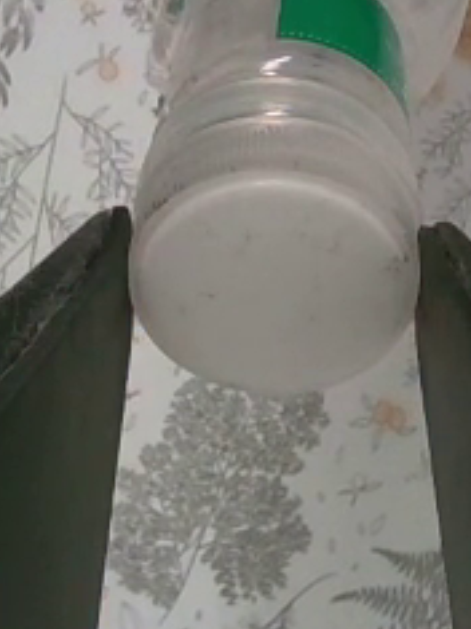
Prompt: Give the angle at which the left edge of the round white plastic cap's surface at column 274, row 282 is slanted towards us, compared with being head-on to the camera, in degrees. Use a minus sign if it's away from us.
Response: 0

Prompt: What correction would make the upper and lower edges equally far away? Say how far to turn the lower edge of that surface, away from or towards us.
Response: Turn it 36° towards us.

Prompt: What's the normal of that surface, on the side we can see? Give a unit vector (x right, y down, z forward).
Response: x=-0.03, y=0.61, z=-0.79

